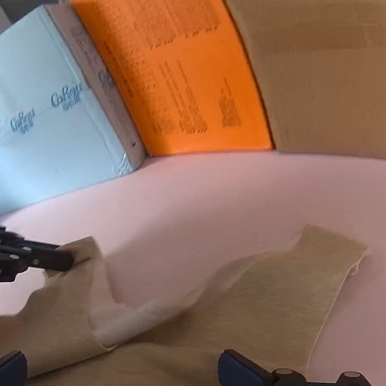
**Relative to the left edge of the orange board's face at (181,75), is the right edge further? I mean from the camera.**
no

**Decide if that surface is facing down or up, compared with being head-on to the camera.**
down

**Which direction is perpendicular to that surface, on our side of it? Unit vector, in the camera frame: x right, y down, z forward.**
[-0.48, 0.54, -0.70]

